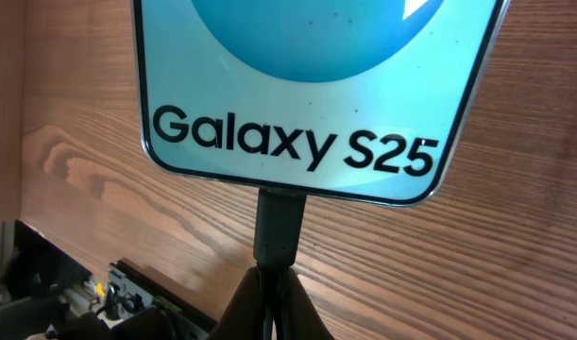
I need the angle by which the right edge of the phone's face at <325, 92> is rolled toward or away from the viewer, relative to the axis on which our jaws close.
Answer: toward the viewer by 7 deg
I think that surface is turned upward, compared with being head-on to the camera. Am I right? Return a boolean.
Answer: false
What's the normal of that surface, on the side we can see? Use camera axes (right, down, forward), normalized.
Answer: [-0.08, 0.39, -0.92]
